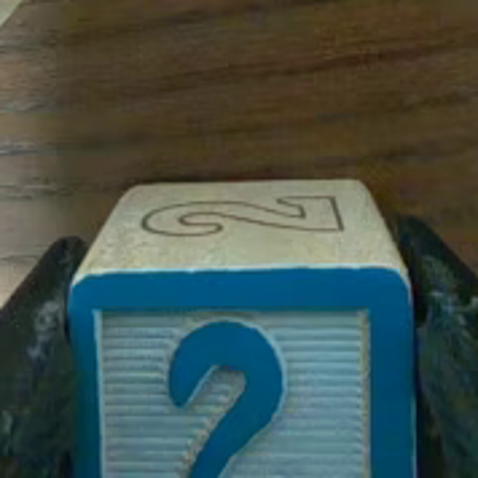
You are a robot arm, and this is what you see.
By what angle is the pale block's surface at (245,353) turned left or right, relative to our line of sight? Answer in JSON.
{"direction": "none", "degrees": 0}
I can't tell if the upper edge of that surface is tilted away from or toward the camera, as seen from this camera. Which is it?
toward
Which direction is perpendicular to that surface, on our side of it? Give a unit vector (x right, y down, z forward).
(0.00, 0.27, -0.96)
